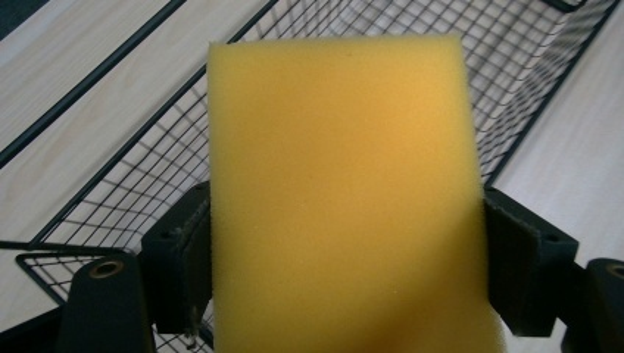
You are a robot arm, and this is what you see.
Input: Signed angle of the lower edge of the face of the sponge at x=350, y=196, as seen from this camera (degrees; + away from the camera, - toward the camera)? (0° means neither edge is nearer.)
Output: -2
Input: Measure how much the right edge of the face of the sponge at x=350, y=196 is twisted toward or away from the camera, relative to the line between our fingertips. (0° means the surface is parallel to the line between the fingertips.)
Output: 2 degrees away
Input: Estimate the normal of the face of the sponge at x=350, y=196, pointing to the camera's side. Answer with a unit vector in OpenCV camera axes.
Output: (0.04, -0.10, -0.99)
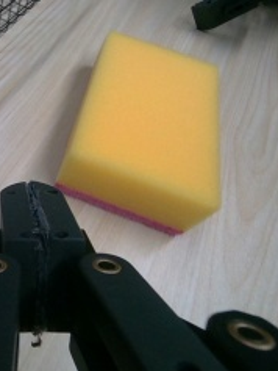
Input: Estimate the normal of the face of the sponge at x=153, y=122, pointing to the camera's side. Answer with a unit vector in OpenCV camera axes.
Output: (0.45, -0.52, -0.73)
